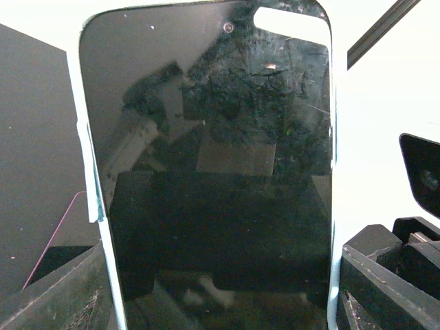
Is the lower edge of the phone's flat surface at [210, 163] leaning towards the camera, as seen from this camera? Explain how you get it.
Normal (right, down, forward): (-0.08, 0.16, -0.98)
Result: no
